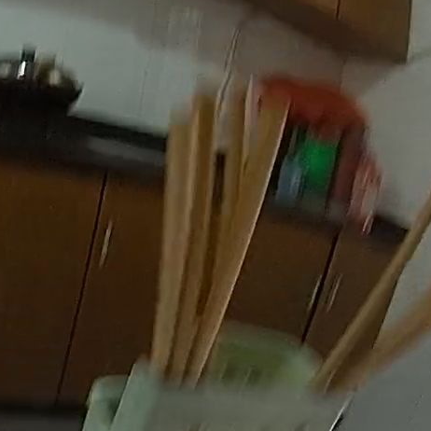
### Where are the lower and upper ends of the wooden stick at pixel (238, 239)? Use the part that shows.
(189, 379) and (276, 98)

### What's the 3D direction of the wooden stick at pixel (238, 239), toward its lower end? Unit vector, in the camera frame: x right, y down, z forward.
[-0.23, 0.77, 0.59]

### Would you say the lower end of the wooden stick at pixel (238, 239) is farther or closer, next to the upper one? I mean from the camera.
Farther.

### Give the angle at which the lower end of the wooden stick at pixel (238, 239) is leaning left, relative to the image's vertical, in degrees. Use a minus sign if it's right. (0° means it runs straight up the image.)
17

